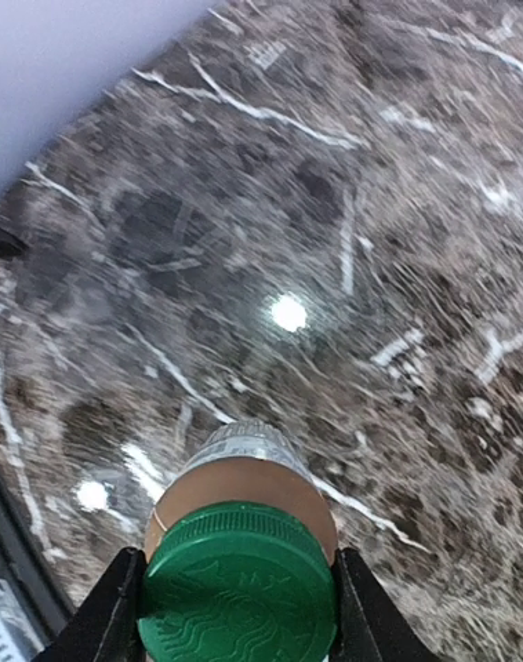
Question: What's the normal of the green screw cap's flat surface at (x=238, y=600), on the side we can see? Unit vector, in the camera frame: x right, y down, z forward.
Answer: (-0.01, -0.11, -0.99)

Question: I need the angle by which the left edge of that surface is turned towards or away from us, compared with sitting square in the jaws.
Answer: 3° away from us

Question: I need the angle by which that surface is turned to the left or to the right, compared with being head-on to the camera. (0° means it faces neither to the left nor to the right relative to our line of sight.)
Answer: 4° to the left

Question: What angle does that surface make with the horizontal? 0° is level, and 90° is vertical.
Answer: 17°

